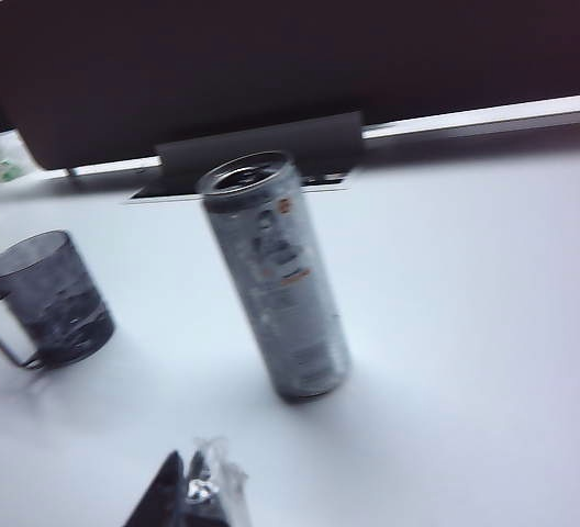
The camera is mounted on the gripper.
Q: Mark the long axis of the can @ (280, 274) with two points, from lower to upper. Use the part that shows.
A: (317, 394) and (243, 156)
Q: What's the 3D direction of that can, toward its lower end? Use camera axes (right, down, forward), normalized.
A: x=0.25, y=0.84, z=0.48
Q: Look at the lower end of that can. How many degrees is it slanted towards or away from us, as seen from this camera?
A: away from us by 32 deg
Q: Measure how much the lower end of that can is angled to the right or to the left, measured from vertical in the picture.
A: to the right by 17 deg
